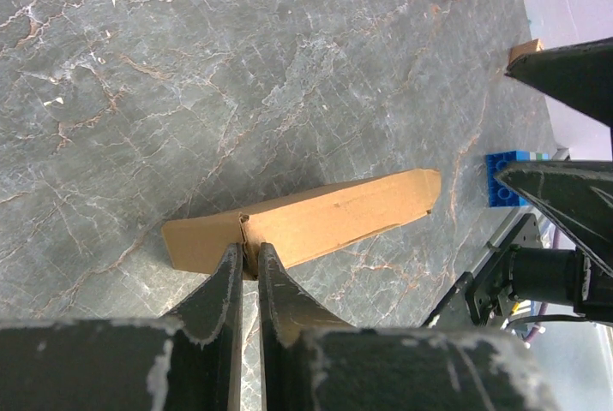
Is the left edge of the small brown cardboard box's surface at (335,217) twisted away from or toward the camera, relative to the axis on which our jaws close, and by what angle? 33° toward.
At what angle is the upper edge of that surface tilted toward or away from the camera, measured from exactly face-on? 1° away.
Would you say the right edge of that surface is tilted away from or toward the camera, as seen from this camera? Away.
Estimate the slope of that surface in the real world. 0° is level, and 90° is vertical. 1°.
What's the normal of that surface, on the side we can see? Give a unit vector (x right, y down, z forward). x=0.66, y=-0.04, z=-0.75
